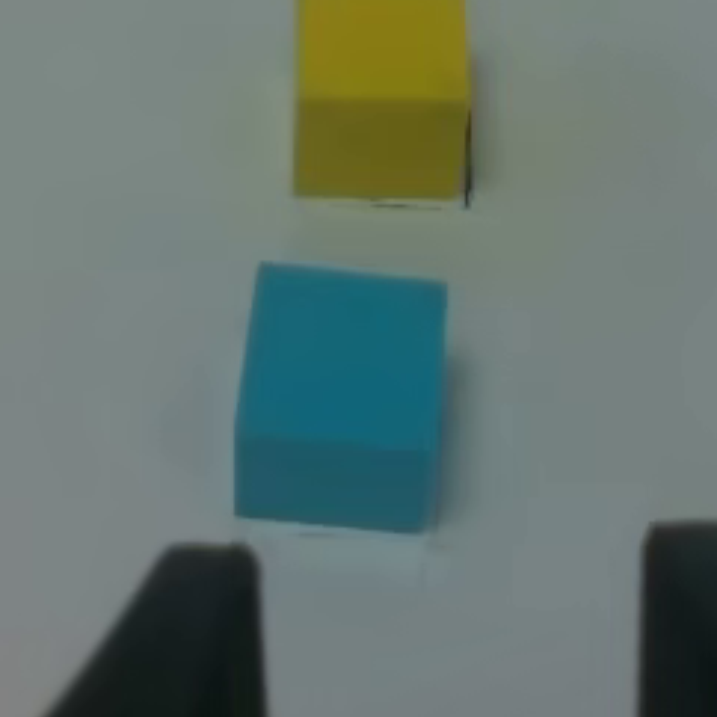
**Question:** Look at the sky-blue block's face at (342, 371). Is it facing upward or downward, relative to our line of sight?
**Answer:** Upward.

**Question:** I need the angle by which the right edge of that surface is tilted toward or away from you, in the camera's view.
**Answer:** Away from me by 5°.

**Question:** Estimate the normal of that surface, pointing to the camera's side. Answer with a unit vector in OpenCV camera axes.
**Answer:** x=0.09, y=-0.52, z=-0.85

